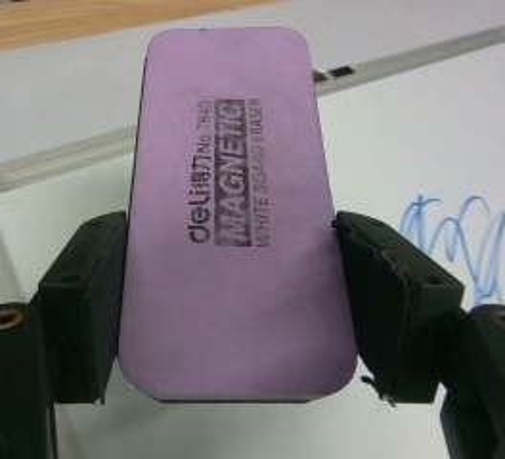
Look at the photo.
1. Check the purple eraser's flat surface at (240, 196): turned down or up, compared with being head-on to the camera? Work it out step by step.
Normal (right, down, forward): [0.15, -0.39, -0.91]
Result: Up
